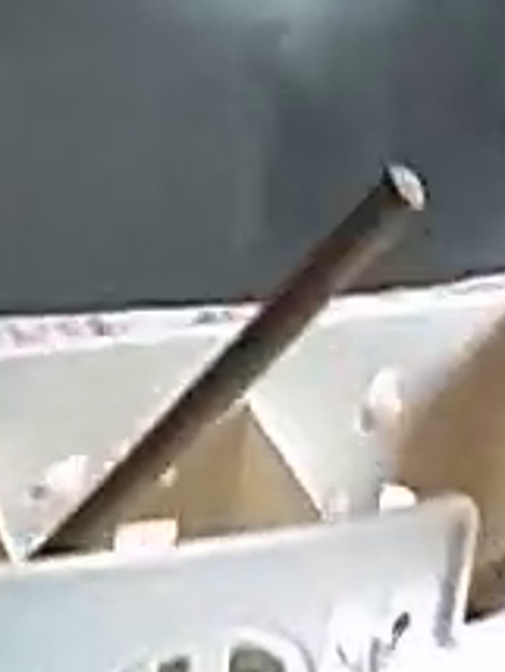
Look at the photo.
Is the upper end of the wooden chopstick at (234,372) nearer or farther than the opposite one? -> nearer
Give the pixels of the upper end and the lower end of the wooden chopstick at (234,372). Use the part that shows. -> (414,173) and (49,567)
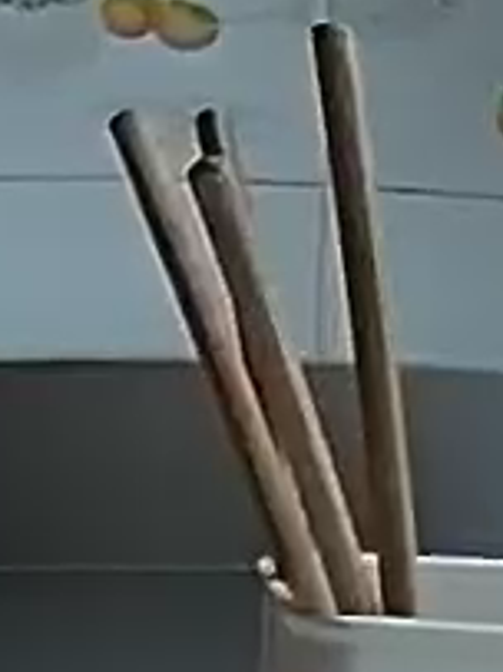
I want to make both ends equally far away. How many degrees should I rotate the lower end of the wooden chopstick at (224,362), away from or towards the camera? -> turn it 7 degrees away from the camera
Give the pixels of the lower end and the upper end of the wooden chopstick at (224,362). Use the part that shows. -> (317,618) and (125,109)
